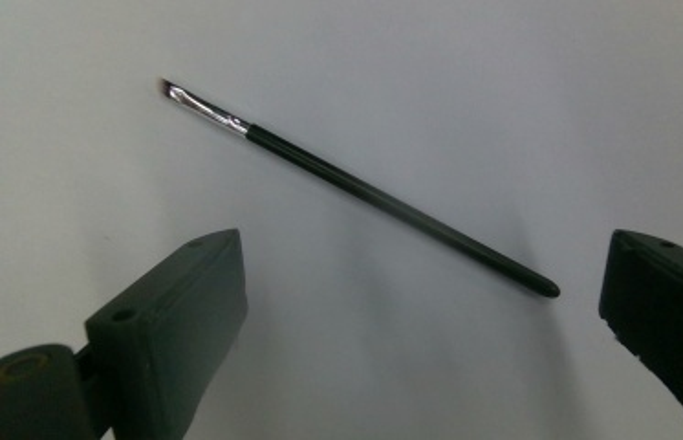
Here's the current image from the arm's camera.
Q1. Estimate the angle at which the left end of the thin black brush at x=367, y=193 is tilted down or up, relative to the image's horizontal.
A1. 28 deg up

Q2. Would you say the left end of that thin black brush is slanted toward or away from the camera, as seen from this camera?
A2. Away from the camera

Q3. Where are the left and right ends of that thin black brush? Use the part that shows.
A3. x=159, y=84 and x=559, y=294

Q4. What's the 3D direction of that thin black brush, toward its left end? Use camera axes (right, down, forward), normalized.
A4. [-0.87, -0.47, 0.14]

